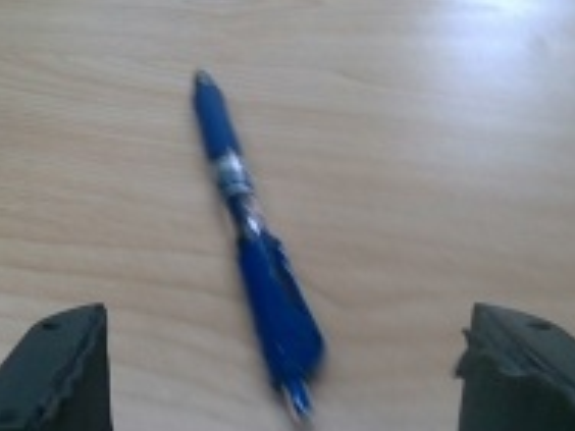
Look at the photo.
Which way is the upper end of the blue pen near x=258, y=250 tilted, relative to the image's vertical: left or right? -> left
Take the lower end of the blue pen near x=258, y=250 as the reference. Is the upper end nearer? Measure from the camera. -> nope
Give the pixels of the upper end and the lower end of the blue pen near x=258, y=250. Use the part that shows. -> x=197, y=72 and x=316, y=420
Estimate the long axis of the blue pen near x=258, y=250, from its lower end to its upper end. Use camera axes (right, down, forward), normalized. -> x=-0.27, y=-0.67, z=0.69
